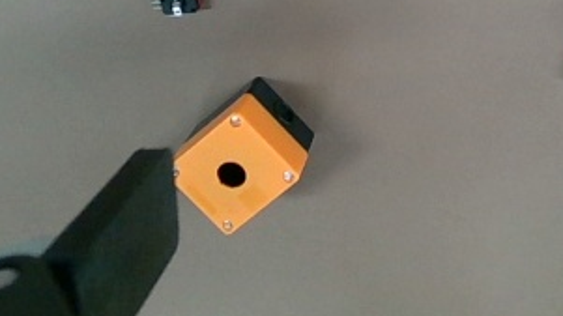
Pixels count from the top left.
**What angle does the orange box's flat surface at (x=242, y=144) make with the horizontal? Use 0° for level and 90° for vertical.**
2°

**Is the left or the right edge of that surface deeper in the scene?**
Left

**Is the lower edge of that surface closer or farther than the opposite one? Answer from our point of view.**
Farther

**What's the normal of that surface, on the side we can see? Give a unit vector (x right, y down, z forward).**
x=-0.20, y=0.49, z=-0.85

